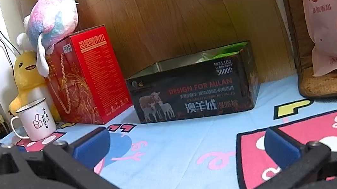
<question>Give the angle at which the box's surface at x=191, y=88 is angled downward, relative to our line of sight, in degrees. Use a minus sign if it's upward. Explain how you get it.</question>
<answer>Normal (right, down, forward): [-0.43, 0.37, -0.83]
Result: 22</answer>
